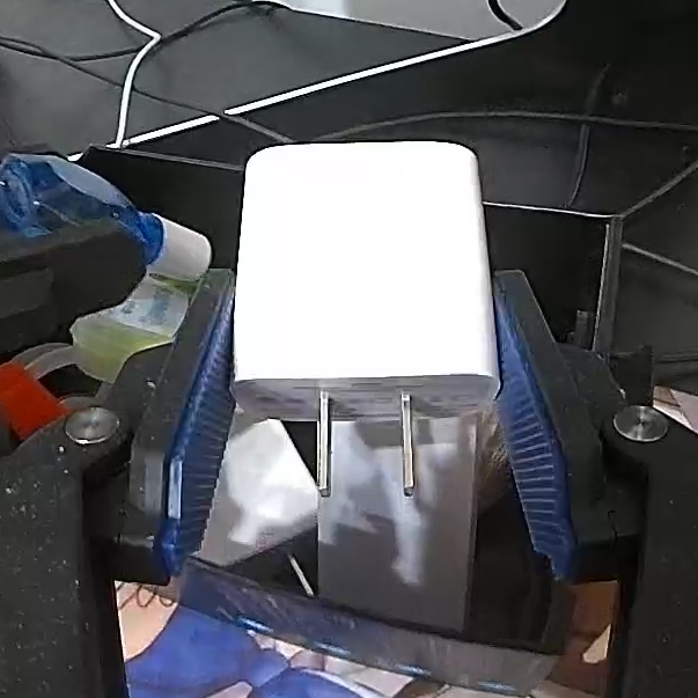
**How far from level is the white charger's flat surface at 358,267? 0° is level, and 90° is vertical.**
15°

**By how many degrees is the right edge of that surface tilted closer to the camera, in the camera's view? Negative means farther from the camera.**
5

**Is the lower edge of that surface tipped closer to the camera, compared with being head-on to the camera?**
yes

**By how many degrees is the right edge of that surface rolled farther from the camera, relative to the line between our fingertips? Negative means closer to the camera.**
-4

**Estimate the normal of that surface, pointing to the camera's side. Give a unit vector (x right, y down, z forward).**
x=-0.09, y=-0.36, z=-0.93

